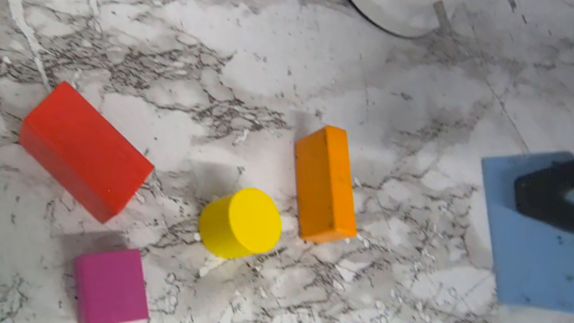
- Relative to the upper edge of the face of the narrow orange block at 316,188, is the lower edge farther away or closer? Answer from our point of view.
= closer
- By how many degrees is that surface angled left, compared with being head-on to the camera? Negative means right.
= 50
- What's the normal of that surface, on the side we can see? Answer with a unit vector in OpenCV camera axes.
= (-0.79, -0.19, -0.58)
